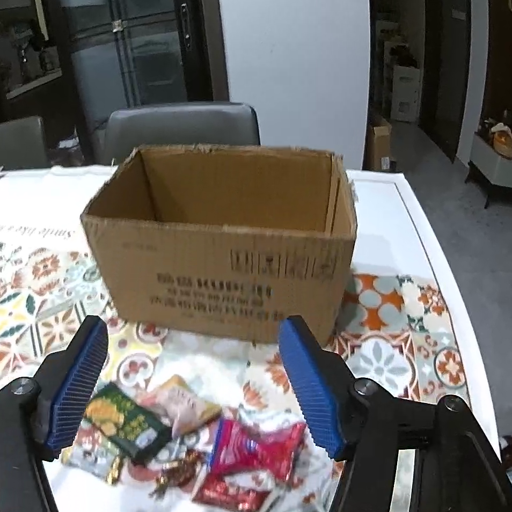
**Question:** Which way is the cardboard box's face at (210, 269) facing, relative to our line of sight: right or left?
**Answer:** Left.

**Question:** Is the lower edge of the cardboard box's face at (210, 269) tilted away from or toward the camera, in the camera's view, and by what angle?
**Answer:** 47° away.

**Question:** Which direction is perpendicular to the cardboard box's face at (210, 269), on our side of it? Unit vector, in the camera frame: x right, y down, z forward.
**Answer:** [-0.14, 0.68, -0.72]

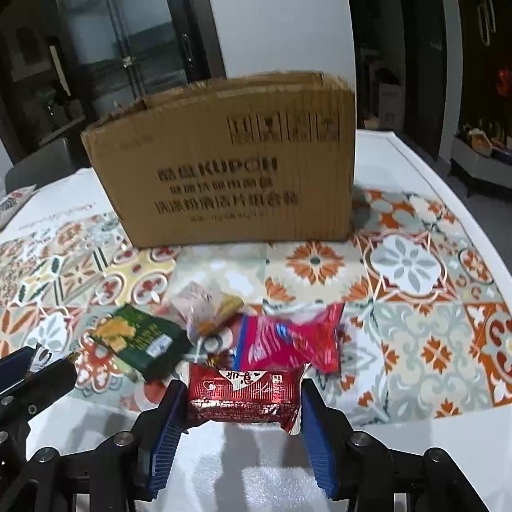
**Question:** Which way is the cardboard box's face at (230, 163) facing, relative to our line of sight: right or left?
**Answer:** Left.

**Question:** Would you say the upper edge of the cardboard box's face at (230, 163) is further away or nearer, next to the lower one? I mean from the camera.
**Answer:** Nearer.

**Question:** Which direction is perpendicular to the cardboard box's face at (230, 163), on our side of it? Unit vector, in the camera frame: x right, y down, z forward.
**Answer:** [-0.11, 0.70, -0.70]

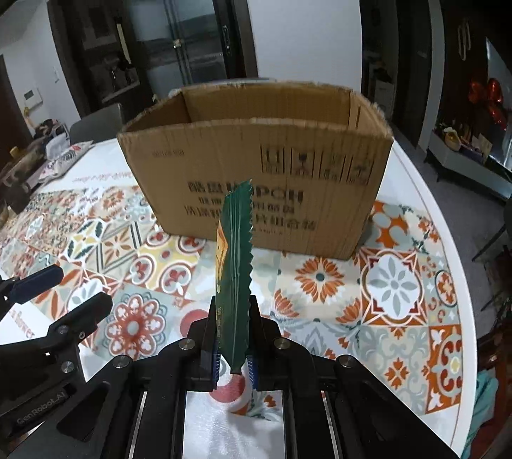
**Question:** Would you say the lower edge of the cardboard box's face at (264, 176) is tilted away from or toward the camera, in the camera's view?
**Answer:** Away.

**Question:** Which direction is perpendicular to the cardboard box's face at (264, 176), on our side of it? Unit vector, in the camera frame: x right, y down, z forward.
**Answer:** [-0.22, 0.77, -0.60]

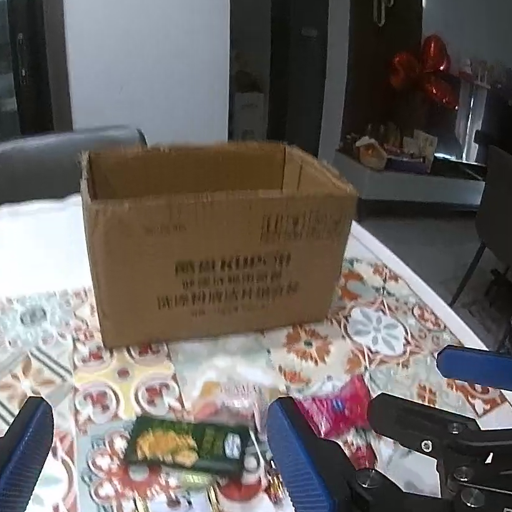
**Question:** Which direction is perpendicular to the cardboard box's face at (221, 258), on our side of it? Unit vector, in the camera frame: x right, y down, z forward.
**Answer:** [0.33, 0.54, -0.77]

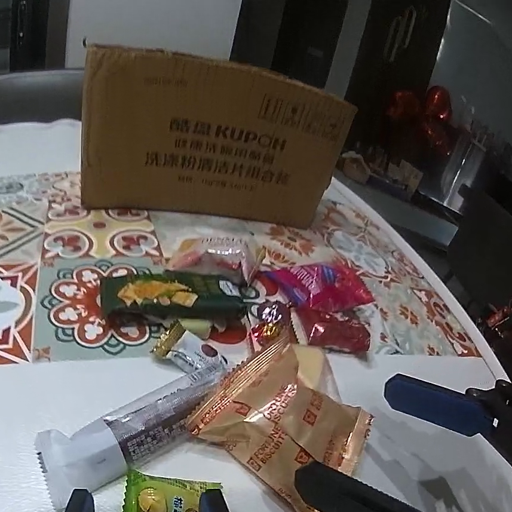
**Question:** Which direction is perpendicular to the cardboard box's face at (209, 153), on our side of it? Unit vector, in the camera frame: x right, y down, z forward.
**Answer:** [0.30, 0.60, -0.74]

